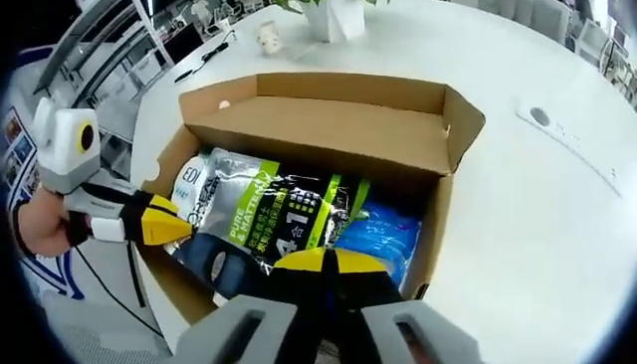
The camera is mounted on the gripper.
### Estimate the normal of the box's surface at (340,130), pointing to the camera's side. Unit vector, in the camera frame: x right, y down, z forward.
(-0.04, -0.83, -0.56)

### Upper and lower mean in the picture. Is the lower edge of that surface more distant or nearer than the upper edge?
Nearer.

